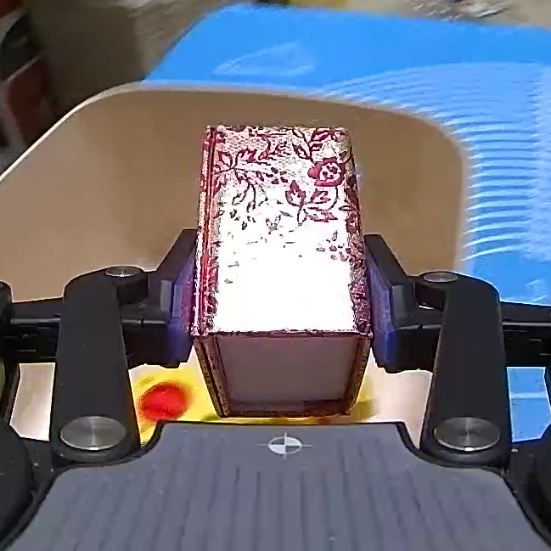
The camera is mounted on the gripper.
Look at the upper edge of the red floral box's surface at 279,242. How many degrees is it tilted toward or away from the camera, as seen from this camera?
Away by 35°.
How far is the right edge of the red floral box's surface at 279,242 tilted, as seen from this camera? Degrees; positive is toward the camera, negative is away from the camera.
3
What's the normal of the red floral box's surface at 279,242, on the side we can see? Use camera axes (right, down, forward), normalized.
x=-0.05, y=-0.52, z=-0.85
